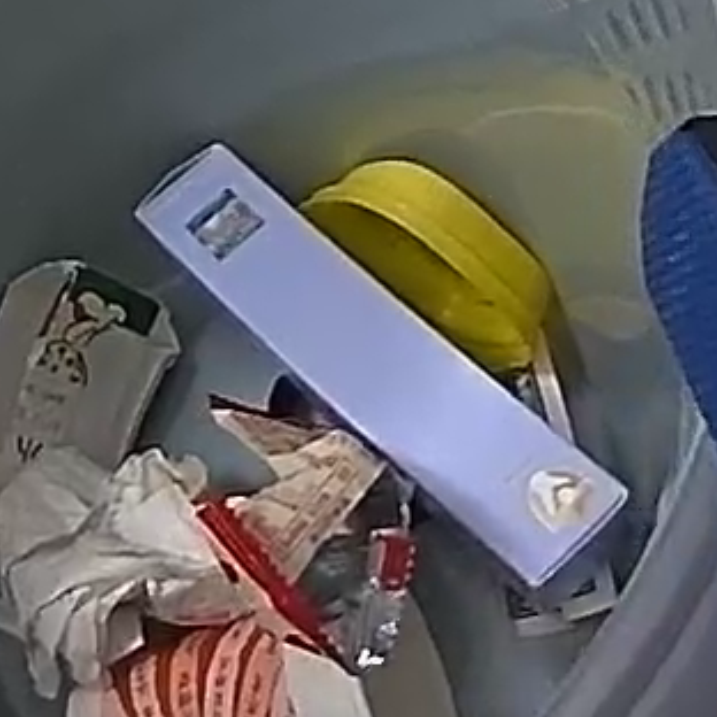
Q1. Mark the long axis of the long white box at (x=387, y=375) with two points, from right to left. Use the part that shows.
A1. (x=611, y=569) and (x=168, y=171)

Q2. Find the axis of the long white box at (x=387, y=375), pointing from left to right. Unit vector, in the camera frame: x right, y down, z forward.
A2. (0.69, 0.65, -0.33)

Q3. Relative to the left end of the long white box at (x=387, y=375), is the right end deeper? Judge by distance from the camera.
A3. no

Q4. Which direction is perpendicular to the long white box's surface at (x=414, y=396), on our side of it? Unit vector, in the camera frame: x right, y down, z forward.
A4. (-0.13, -0.33, -0.93)

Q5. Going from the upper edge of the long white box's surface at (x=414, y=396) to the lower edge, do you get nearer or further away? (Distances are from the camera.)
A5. nearer

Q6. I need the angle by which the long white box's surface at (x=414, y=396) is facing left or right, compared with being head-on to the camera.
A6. left by 6 deg

